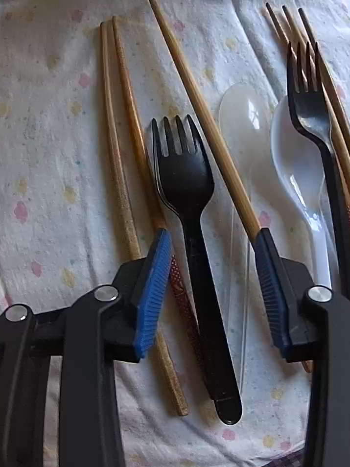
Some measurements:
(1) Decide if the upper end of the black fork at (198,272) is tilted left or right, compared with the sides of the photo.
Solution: Left
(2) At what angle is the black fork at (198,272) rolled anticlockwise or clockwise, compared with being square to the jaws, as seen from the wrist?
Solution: Anticlockwise by 12°
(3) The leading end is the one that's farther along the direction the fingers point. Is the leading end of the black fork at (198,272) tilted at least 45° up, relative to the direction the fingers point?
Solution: Yes
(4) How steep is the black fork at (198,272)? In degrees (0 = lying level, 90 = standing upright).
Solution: 2°
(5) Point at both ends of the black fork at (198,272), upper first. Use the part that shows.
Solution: (171,115) and (231,424)
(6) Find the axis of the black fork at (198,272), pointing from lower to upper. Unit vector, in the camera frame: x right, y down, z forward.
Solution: (-0.17, -0.99, -0.01)
